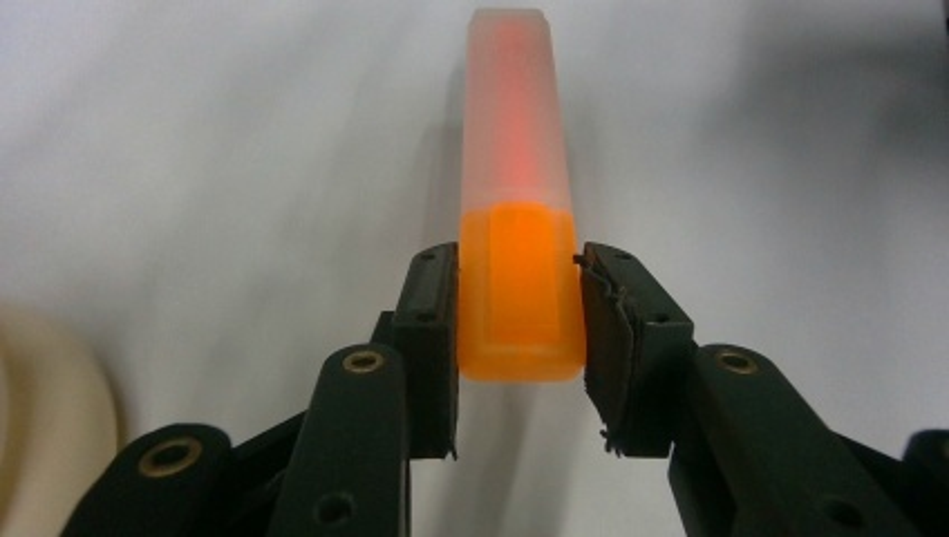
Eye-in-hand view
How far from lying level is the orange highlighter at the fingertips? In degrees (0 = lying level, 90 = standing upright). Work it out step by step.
Ends: upper [503, 8]; lower [528, 381]
Axis, lower to upper (right, down, forward): (-0.01, -0.87, 0.50)
Up: (-0.01, -0.42, -0.91)
Result: 5 degrees
